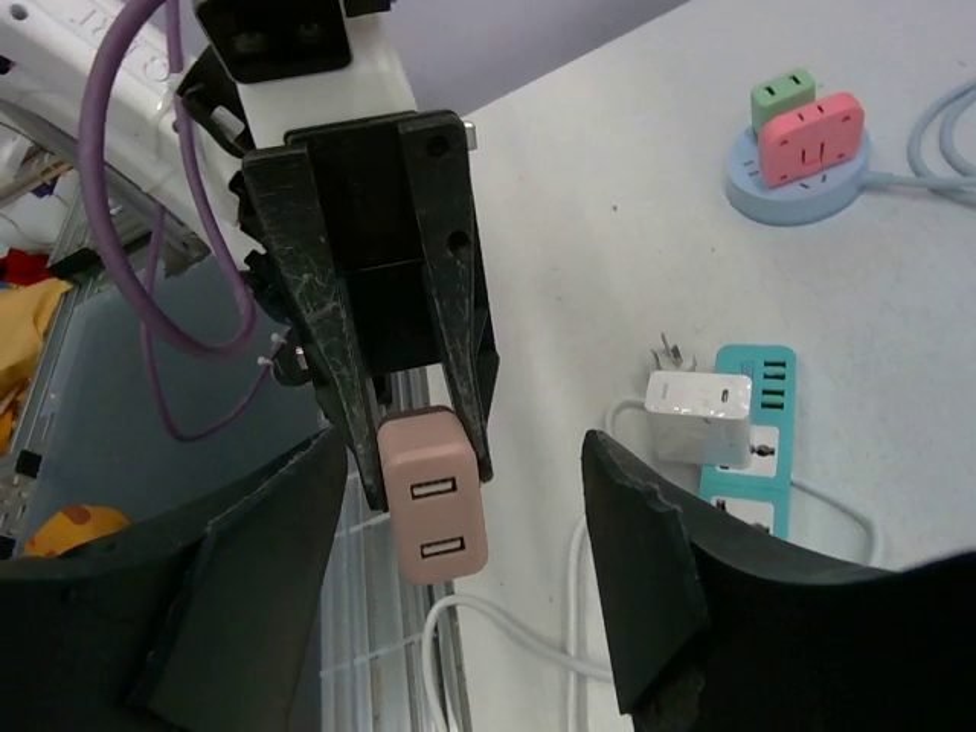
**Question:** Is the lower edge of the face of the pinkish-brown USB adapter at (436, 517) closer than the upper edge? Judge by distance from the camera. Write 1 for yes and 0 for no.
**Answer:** 0

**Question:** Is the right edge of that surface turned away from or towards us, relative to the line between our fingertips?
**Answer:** away from us

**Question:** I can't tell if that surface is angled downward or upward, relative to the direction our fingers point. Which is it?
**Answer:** upward

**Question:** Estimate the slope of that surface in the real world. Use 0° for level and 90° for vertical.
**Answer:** 55 deg

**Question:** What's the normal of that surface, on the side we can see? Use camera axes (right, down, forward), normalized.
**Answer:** (0.19, 0.18, -0.97)

